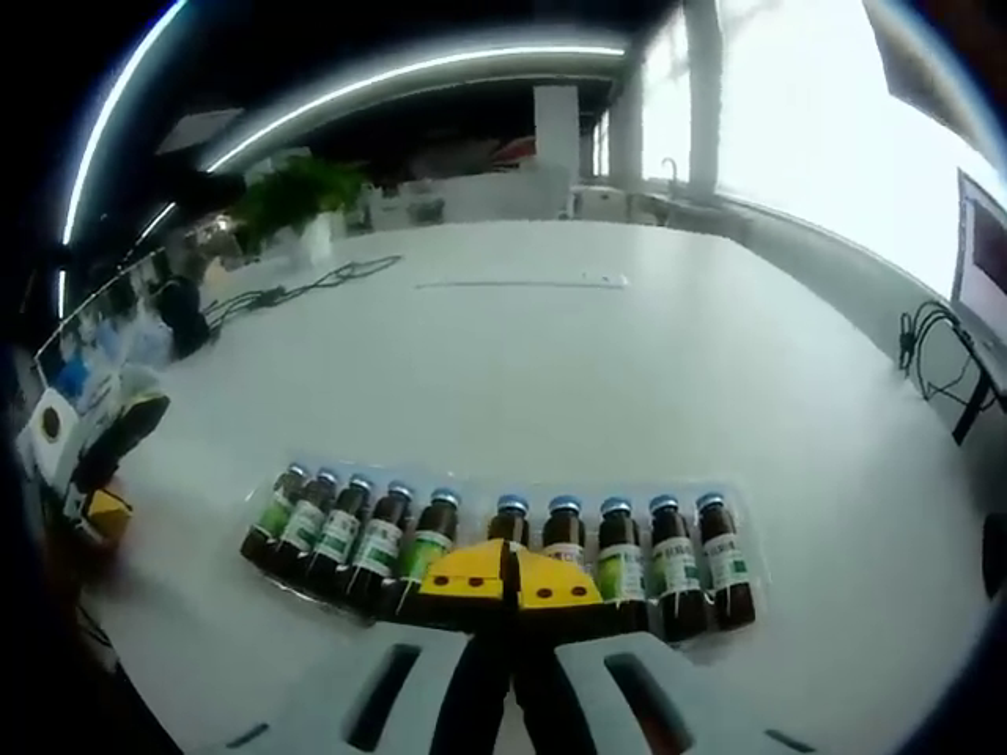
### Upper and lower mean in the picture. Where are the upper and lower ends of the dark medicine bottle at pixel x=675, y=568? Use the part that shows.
x=661, y=495 and x=684, y=640

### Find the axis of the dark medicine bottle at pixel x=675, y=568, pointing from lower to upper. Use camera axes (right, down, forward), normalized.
x=0.13, y=-0.56, z=0.82

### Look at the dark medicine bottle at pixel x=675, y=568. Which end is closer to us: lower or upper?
lower

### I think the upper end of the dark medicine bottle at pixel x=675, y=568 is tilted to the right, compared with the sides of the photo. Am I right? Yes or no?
no

